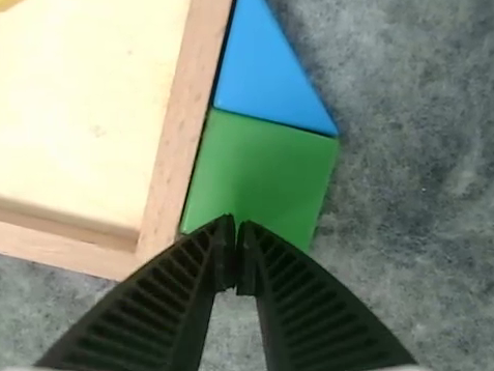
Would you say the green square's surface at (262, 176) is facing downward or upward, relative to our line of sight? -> Down.
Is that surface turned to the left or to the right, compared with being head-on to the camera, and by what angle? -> Left by 1°.
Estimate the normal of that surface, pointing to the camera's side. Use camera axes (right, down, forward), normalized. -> (-0.05, 0.25, -0.97)
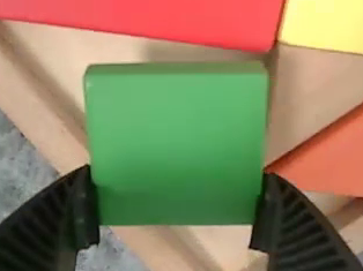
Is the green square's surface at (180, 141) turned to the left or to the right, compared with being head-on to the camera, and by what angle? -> Right by 1°.
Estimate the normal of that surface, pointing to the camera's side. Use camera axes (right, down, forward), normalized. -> (0.01, 0.42, -0.91)
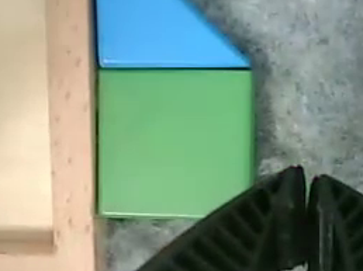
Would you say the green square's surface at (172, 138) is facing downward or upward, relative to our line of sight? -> Down.
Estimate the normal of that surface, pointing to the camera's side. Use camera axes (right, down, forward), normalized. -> (-0.27, 0.14, -0.95)
